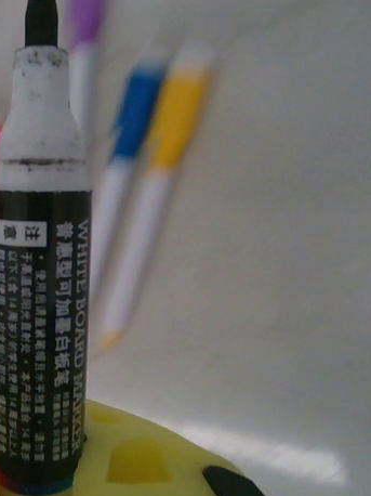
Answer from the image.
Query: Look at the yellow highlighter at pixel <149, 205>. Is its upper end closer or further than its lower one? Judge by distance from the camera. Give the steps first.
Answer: Ends: upper <197, 44>; lower <106, 347>
Axis, lower to upper (right, down, forward): x=0.29, y=-0.94, z=-0.19
Result: closer
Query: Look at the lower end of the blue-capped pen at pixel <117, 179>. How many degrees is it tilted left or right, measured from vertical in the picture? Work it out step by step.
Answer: Ends: lower <87, 295>; upper <152, 48>
Result: left by 15°
